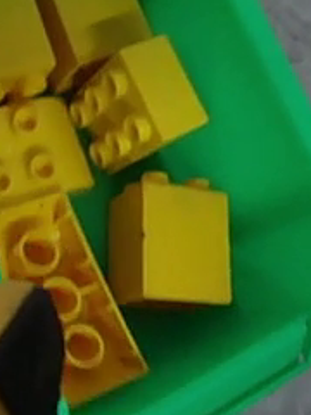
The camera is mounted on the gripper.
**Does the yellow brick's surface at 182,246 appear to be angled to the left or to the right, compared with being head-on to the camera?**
To the right

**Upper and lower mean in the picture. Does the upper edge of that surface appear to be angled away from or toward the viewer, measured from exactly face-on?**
Away from the viewer

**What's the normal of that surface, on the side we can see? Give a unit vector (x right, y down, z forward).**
x=0.43, y=-0.20, z=-0.88

